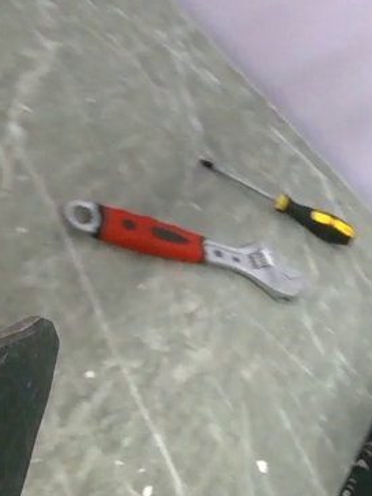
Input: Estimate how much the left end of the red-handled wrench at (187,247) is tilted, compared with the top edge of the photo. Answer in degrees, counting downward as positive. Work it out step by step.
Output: Ends: left (63,211); right (306,281)
Result: -16
